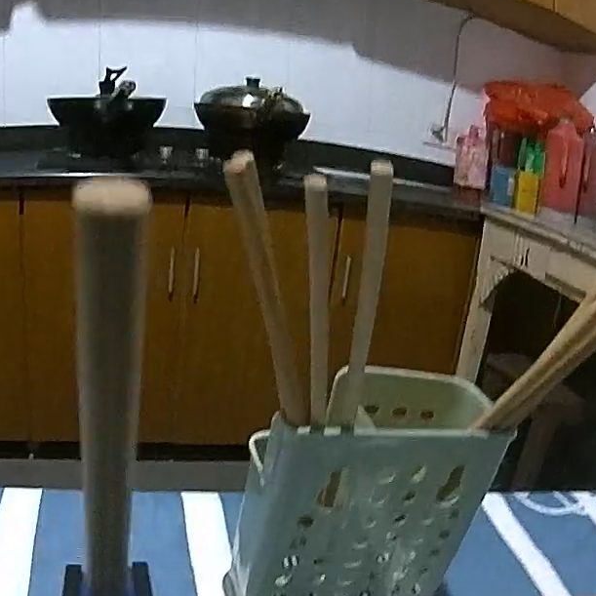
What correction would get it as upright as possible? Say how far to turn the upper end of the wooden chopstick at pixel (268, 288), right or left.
Turn it right by 17 deg

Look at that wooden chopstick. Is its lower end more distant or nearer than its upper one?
More distant

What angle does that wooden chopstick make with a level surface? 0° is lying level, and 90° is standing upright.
61 deg

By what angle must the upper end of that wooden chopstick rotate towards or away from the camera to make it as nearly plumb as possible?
Turn it away from the camera by 26 deg

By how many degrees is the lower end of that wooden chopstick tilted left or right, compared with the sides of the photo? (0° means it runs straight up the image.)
Right by 13 deg

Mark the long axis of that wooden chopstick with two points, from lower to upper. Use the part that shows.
(295, 426) and (234, 152)

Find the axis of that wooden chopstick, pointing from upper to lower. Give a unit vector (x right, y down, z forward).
(0.12, 0.76, 0.64)

